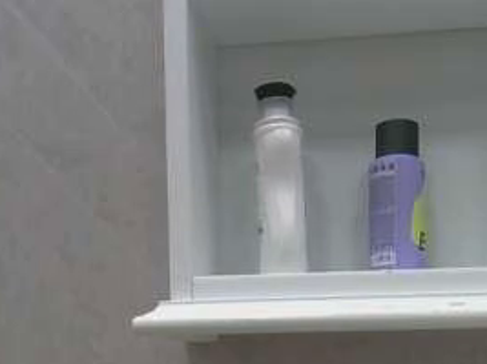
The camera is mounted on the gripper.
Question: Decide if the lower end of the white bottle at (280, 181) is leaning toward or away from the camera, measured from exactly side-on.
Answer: toward

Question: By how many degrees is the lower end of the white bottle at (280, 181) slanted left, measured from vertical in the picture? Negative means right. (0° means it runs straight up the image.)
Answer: -3

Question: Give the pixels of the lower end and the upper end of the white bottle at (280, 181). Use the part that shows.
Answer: (285, 272) and (274, 82)

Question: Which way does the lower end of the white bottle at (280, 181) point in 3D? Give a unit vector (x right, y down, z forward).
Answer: x=0.05, y=0.96, z=-0.27

